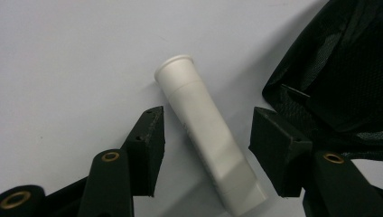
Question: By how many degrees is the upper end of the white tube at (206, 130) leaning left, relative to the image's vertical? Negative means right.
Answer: 30

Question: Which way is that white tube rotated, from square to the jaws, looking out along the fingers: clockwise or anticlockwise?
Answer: anticlockwise

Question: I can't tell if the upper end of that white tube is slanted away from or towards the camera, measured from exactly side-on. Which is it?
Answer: away from the camera

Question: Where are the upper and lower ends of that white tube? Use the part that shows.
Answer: (166, 60) and (251, 209)

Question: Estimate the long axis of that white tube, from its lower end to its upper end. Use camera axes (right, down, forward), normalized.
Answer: (-0.47, -0.84, 0.28)

